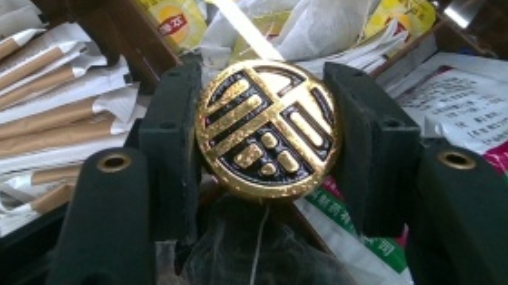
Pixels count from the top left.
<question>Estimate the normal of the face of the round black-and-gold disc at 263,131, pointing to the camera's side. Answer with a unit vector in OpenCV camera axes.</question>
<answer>[0.01, -0.24, -0.97]</answer>
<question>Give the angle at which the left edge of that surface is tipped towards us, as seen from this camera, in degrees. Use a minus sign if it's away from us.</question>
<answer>2</answer>
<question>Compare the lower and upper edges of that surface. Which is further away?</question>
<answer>The upper edge.</answer>
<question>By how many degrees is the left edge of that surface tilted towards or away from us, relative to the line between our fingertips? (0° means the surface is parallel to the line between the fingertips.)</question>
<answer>3° away from us.</answer>
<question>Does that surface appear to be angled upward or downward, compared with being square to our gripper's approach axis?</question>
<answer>Upward.</answer>
